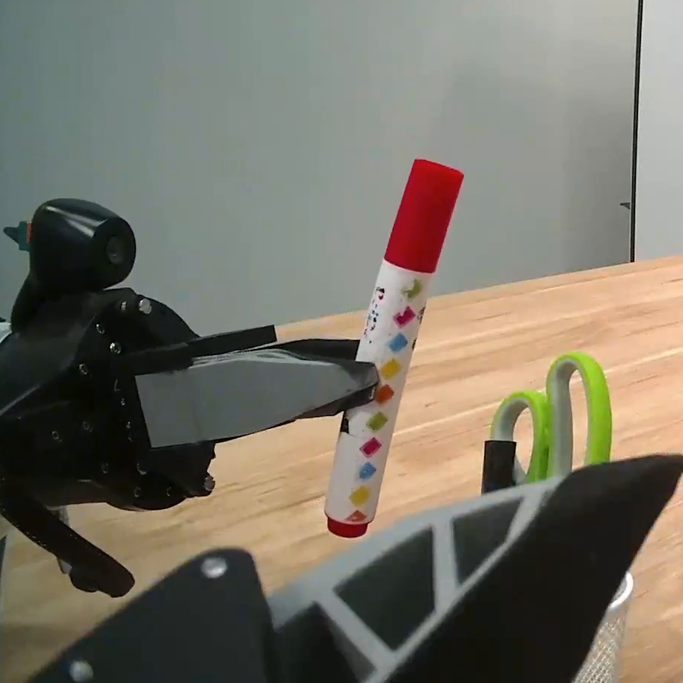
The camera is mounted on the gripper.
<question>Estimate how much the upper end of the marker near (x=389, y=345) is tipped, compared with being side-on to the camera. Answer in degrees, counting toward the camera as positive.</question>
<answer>17</answer>
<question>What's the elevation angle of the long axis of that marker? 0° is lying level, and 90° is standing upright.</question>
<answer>71 degrees</answer>
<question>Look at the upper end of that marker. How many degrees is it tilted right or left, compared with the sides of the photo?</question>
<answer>right by 14 degrees</answer>
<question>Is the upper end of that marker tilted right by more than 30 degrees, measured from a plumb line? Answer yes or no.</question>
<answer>no</answer>
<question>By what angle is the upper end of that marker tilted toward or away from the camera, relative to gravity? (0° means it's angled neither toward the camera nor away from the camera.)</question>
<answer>away from the camera by 5 degrees</answer>
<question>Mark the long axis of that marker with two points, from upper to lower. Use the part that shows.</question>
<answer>(x=439, y=163) and (x=348, y=538)</answer>
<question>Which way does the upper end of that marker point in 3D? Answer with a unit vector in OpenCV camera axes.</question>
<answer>x=0.20, y=-0.94, z=-0.28</answer>
